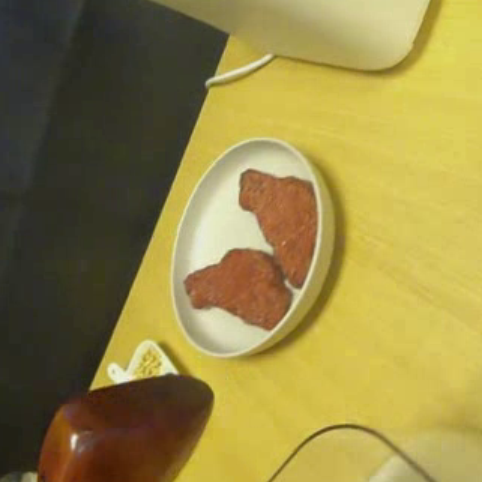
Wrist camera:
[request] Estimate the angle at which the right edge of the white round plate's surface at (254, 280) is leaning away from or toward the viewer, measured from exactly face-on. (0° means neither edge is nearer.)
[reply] 49 degrees toward
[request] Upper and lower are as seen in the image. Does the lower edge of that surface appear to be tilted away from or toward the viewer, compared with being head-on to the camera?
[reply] toward
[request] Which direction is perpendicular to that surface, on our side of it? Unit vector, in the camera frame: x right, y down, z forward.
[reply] (-0.77, -0.18, -0.62)
